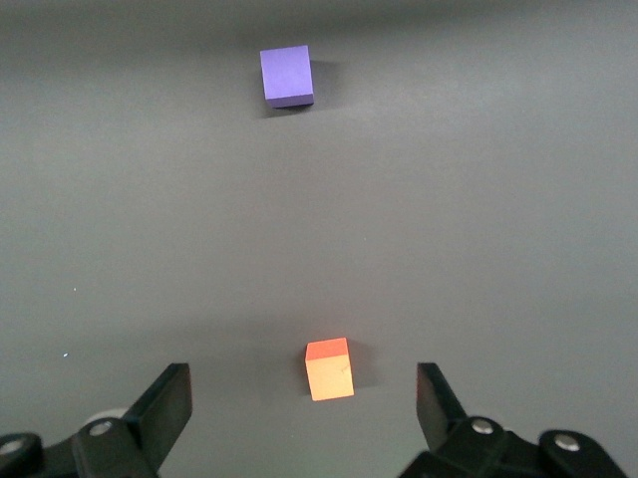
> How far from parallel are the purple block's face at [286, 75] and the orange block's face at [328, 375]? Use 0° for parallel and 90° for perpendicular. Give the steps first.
Normal (right, down, forward): x=0.03, y=0.10, z=-0.99
Other normal: x=0.00, y=0.15, z=-0.99
Result: 3 degrees.
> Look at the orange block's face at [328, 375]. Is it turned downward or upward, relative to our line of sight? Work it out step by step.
Normal (right, down, forward): x=0.00, y=0.15, z=-0.99
Result: Down.
